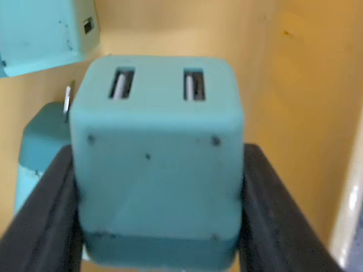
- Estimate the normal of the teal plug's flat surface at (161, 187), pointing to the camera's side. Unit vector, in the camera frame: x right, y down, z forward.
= x=-0.02, y=0.56, z=-0.83
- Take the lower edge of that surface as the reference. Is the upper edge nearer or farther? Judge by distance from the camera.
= nearer
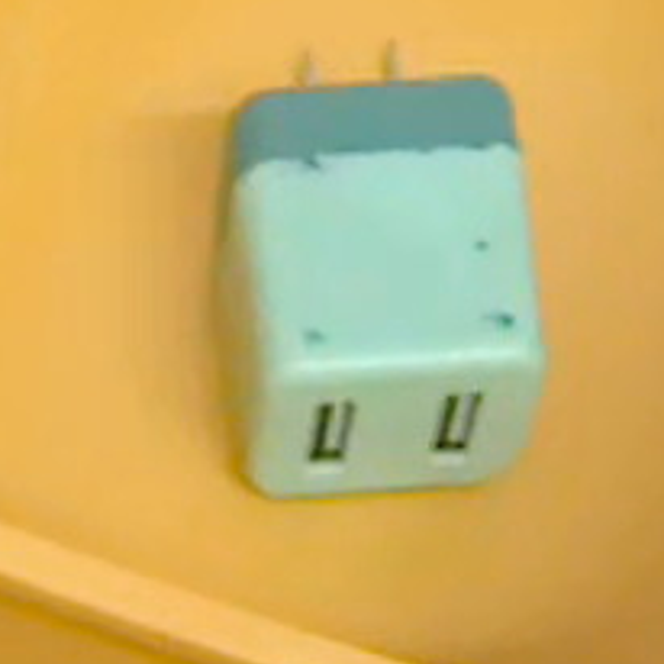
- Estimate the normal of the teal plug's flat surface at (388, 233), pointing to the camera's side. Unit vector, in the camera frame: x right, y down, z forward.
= x=0.14, y=-0.64, z=-0.76
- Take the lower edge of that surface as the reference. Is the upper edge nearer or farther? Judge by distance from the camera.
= farther
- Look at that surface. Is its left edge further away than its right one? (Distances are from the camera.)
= no
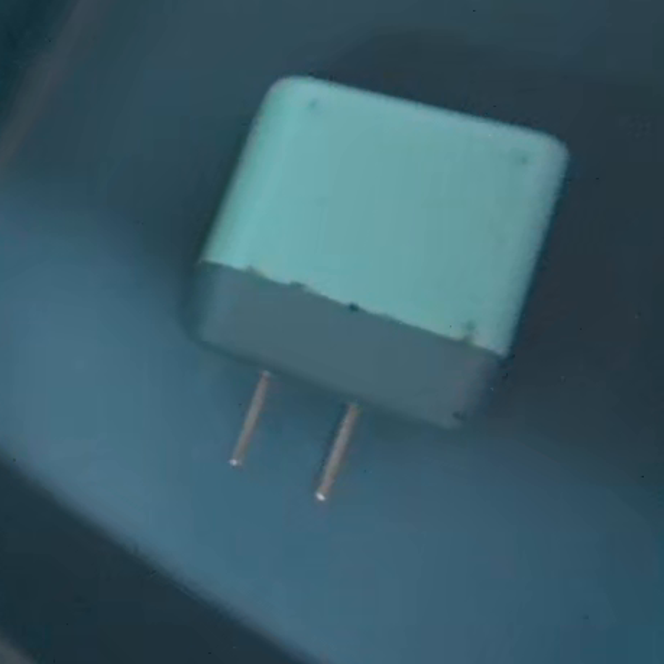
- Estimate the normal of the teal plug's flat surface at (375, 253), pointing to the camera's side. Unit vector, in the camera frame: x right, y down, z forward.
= x=0.17, y=-0.03, z=-0.99
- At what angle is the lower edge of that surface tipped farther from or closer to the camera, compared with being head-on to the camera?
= closer by 5 deg
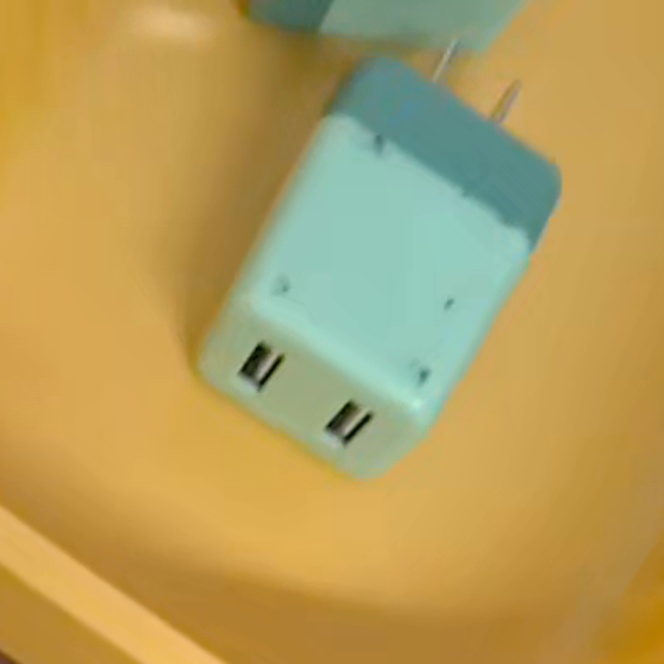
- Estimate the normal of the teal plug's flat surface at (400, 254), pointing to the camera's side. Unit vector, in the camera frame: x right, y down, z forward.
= x=0.37, y=-0.41, z=-0.83
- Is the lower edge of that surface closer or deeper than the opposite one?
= closer
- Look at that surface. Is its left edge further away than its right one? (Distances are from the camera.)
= no
